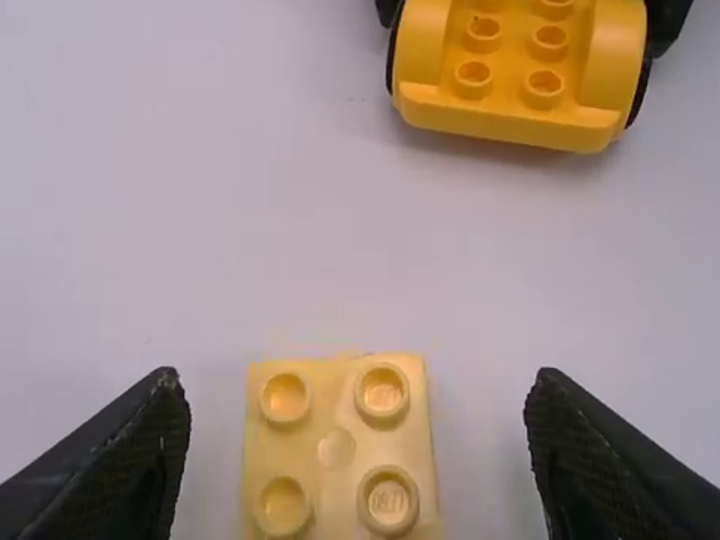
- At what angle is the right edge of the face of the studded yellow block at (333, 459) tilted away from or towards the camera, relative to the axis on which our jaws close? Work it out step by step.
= Normal (right, down, forward): x=-0.02, y=-0.40, z=-0.92
Line between the fingertips: x=1.00, y=-0.01, z=0.01
Result: Towards by 2 degrees.
